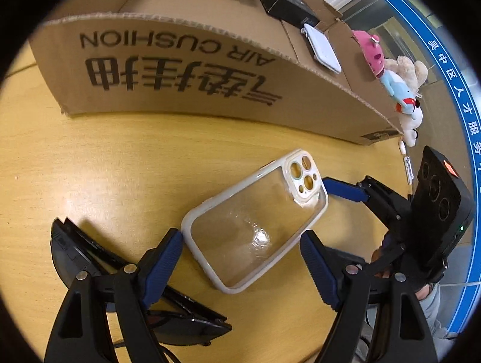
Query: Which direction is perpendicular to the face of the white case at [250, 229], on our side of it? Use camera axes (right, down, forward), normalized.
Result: [0.45, -0.17, -0.88]
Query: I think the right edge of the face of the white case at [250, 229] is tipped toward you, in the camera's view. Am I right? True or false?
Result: false
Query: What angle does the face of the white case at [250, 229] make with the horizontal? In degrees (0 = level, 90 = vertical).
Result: 0°
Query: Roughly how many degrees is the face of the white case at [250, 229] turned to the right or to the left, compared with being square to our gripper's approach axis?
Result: 29° right
